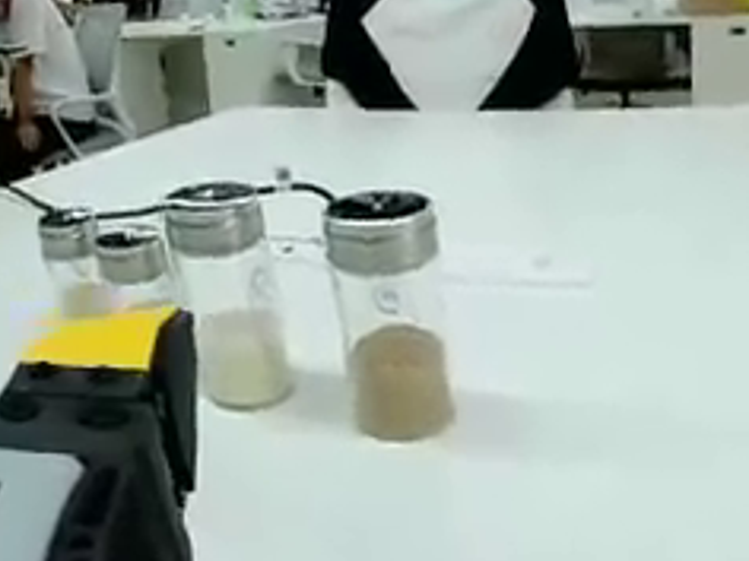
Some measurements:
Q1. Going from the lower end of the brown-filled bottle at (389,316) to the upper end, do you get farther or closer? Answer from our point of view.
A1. closer

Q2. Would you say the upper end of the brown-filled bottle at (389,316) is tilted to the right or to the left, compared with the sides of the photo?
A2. left

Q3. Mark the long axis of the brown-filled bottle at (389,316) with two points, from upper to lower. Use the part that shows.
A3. (369,190) and (413,440)

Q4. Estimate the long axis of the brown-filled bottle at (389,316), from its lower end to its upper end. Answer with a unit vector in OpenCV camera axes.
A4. [-0.14, -0.88, -0.45]

